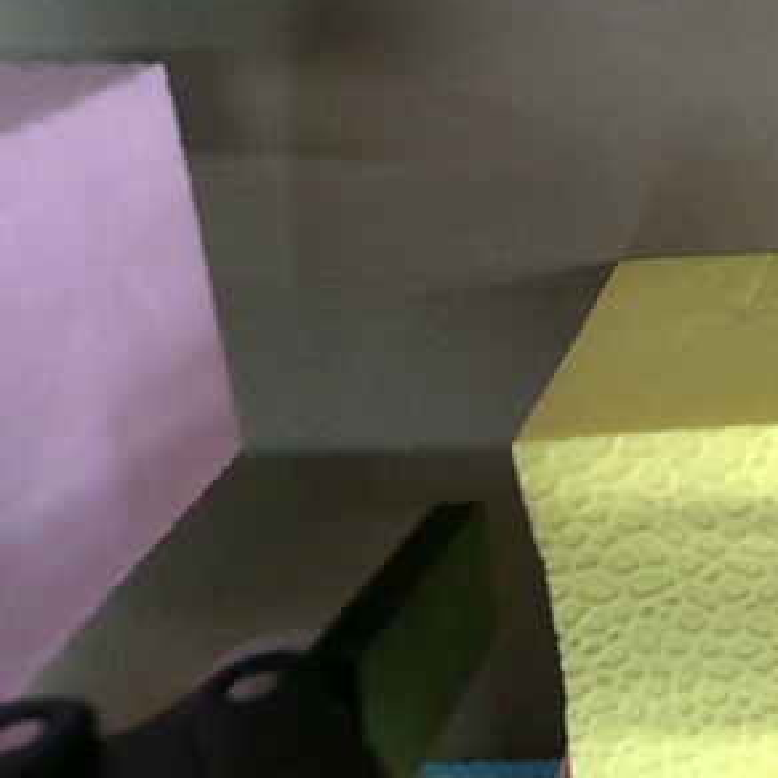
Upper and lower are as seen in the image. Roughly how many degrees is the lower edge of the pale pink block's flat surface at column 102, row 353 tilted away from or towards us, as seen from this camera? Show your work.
Normal (right, down, forward): [0.94, -0.08, -0.33]
Result: 7 deg towards us
